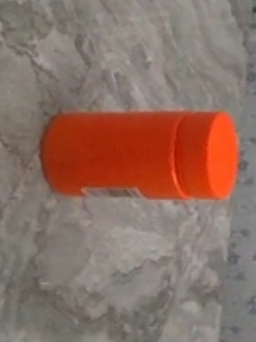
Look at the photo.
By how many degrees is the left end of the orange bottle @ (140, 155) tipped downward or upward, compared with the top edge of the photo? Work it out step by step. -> Ends: left (39, 152); right (238, 158)
Result: up by 1°
